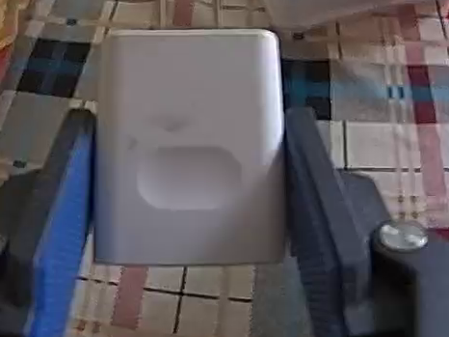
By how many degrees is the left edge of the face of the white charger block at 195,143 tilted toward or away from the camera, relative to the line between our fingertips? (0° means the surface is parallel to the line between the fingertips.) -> away by 1 degree
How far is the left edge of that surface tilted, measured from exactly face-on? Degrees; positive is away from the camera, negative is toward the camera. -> 0
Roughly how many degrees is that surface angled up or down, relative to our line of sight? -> up by 14 degrees
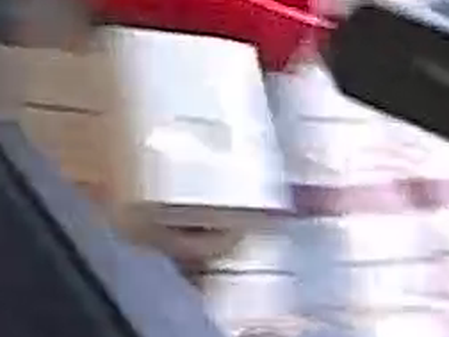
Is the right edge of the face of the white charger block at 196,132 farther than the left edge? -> yes
